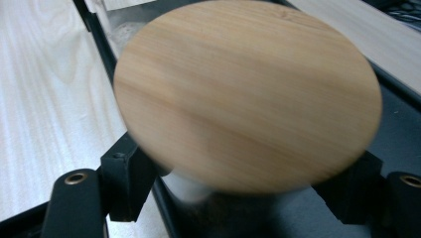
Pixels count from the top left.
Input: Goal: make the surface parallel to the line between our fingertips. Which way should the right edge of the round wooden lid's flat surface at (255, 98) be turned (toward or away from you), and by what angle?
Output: 0°.
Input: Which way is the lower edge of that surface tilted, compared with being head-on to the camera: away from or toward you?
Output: Toward me.
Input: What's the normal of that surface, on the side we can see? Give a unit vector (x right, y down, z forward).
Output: x=0.01, y=-0.49, z=-0.87
